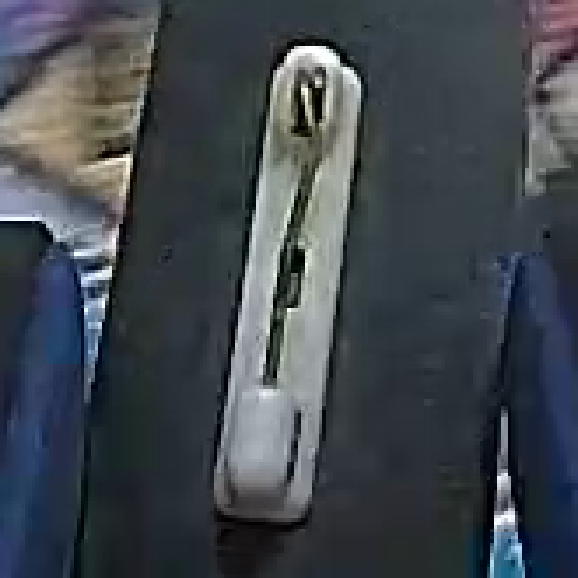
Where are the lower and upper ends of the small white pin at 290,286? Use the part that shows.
256,525 and 323,47
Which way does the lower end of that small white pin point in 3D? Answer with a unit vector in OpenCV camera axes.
[-0.13, 0.92, -0.37]
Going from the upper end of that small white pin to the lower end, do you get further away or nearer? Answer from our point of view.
nearer
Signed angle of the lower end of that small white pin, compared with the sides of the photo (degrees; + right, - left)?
-8
